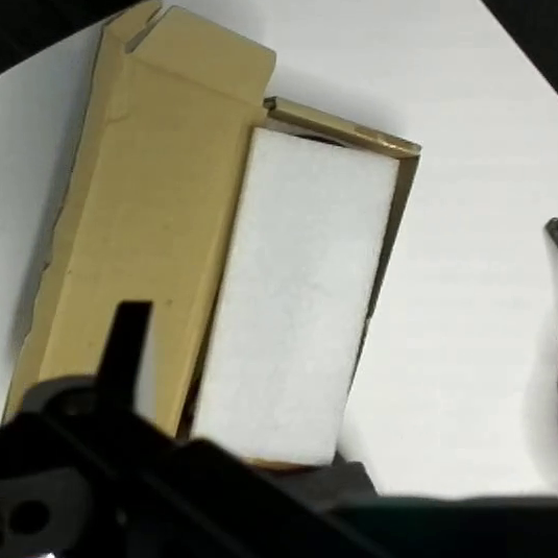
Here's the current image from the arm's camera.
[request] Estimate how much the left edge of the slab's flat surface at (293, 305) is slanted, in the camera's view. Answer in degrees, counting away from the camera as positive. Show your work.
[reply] Normal (right, down, forward): [0.33, 0.19, -0.93]
Result: -21
